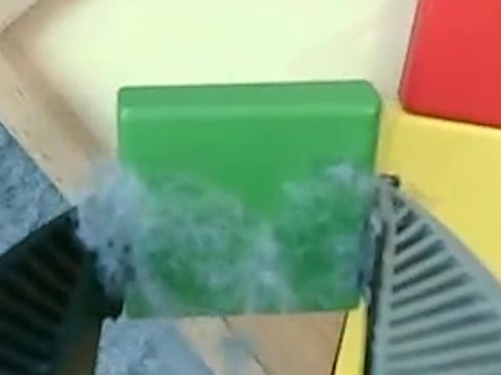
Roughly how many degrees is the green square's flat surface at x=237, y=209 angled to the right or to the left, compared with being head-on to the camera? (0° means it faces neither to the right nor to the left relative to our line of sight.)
To the right by 3°
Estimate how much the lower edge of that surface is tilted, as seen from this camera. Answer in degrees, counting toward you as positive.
-19
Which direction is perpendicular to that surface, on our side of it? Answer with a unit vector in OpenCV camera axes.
[0.07, 0.30, -0.95]
